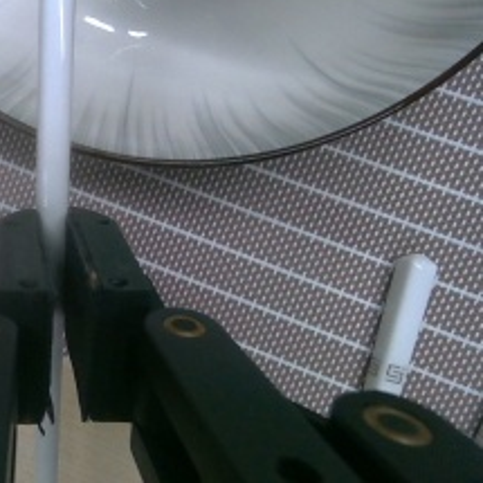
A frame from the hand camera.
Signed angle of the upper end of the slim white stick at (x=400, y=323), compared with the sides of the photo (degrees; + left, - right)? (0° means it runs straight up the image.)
-16
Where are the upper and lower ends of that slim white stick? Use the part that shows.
(x=419, y=254) and (x=381, y=393)
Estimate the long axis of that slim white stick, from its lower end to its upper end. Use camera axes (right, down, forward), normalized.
x=0.22, y=-0.97, z=-0.05
